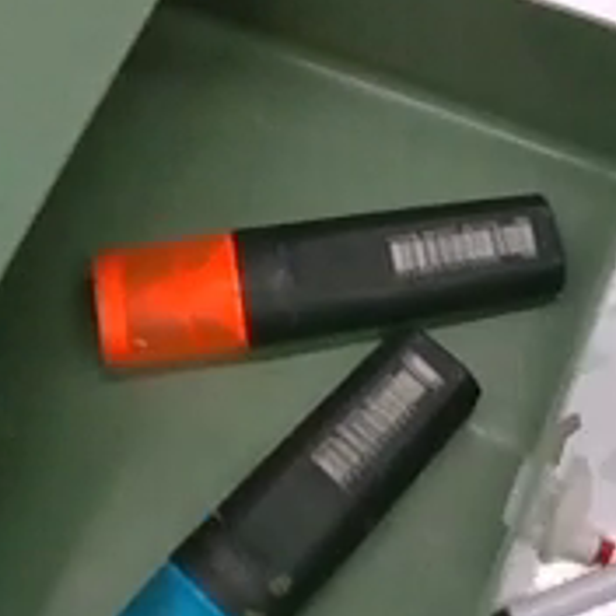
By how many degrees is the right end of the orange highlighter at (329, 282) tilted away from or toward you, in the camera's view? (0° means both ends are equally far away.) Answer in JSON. {"direction": "away", "degrees": 4}
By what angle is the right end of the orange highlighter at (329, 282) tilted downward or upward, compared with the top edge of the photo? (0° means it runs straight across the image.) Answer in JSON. {"direction": "up", "degrees": 9}
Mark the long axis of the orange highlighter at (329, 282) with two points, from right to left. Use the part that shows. (562, 245) and (96, 318)
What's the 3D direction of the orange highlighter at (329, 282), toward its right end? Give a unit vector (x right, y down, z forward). (0.99, -0.15, 0.06)
